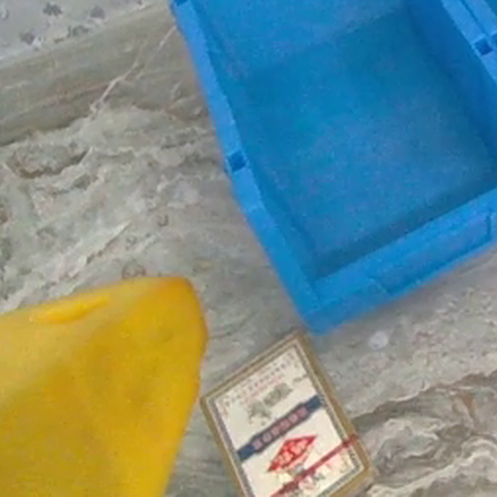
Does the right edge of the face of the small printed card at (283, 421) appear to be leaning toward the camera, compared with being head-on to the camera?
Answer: yes
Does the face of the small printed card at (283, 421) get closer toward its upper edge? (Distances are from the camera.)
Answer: no
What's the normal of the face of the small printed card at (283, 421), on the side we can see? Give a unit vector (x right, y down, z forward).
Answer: x=-0.35, y=-0.45, z=-0.82
